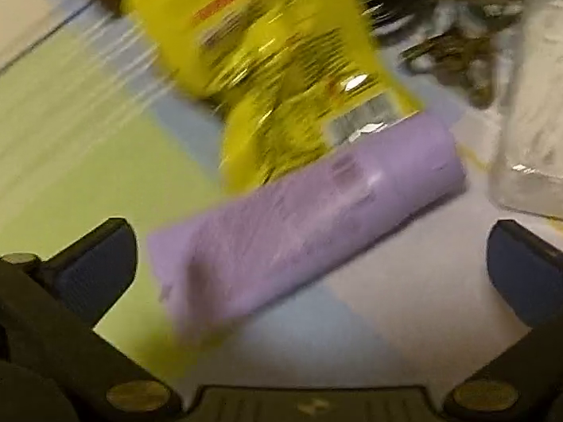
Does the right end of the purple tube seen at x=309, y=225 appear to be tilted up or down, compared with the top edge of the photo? up
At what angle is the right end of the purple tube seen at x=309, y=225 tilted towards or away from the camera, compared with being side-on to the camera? towards by 8°
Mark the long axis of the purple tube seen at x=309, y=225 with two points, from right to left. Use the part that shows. x=457, y=145 and x=159, y=298
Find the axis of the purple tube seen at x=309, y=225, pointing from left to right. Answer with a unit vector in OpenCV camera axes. x=0.88, y=-0.46, z=-0.16
